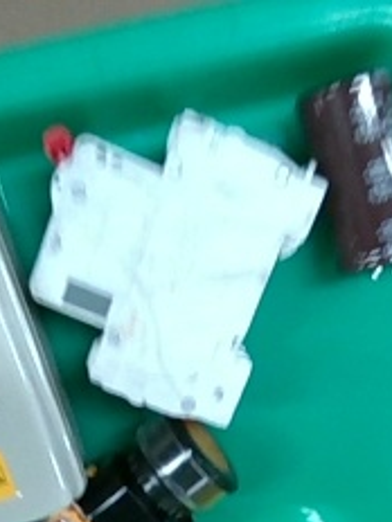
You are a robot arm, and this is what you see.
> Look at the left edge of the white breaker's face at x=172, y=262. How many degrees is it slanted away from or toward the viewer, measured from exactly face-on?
toward the viewer by 1°
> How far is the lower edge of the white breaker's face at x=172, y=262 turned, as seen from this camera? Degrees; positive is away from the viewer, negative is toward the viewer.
2
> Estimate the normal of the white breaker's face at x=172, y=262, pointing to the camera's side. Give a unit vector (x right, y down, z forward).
x=0.05, y=0.03, z=-1.00
